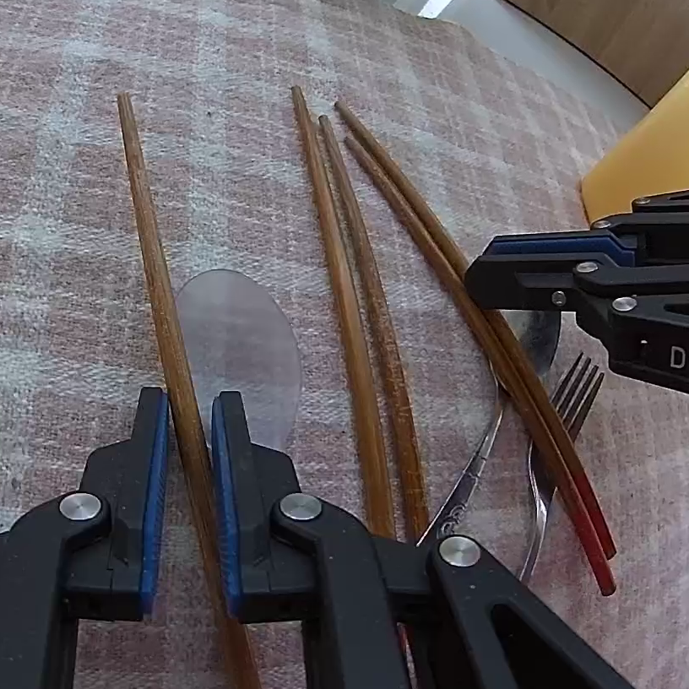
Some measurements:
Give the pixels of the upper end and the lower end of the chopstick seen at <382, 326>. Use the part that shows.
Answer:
<322, 115> and <420, 540>
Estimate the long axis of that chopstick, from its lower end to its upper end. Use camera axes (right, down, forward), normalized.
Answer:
(-0.20, -0.95, 0.24)
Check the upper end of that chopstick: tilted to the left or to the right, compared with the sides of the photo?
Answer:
left
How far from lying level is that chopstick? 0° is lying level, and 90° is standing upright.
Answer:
1°
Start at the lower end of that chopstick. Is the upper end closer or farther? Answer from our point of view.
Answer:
farther
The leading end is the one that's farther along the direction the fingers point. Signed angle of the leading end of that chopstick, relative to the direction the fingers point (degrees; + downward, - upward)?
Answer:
-50
